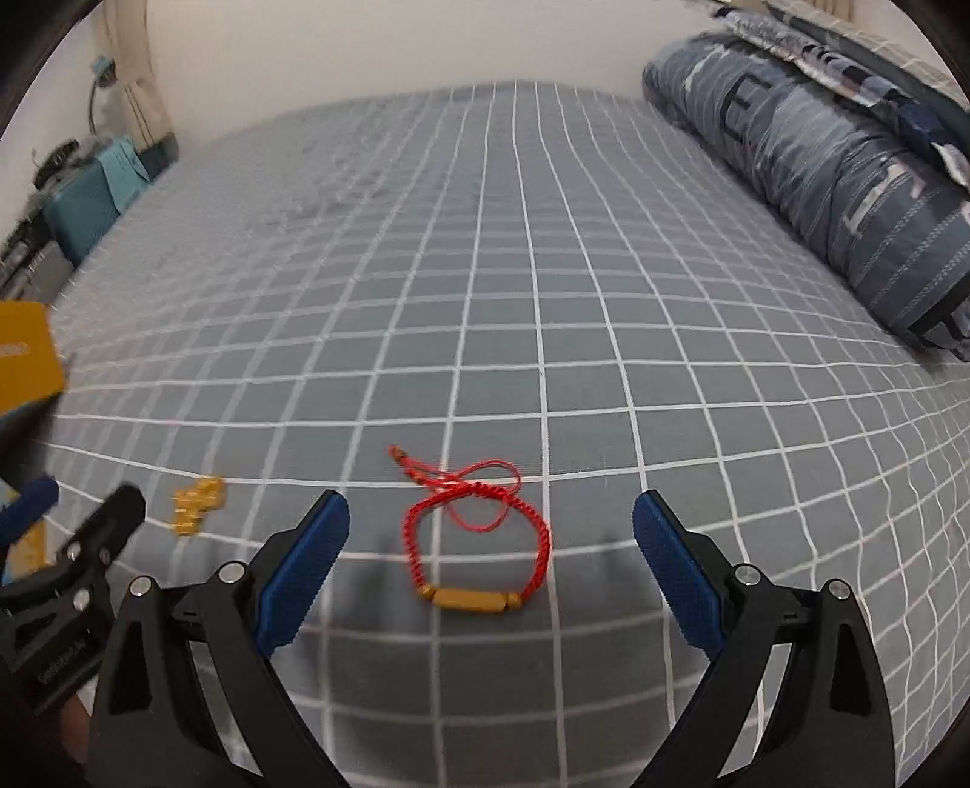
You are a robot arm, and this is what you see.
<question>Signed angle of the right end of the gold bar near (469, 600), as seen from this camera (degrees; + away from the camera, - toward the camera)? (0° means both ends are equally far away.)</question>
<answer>-5</answer>
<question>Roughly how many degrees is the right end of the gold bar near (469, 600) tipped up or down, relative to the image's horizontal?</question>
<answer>Down by 6°</answer>
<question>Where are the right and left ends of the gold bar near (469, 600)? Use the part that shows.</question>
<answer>(506, 604) and (432, 596)</answer>
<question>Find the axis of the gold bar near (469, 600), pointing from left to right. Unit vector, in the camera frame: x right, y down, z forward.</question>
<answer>[0.99, 0.06, -0.10]</answer>
